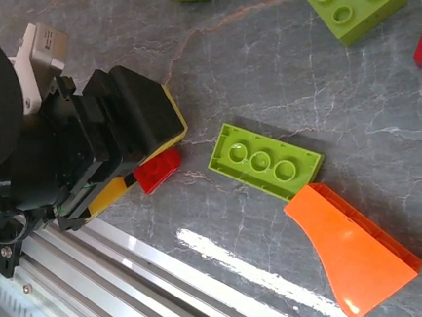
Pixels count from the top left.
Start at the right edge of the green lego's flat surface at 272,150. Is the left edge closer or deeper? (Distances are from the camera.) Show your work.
Normal (right, down, forward): [-0.54, 0.07, -0.84]
Result: deeper
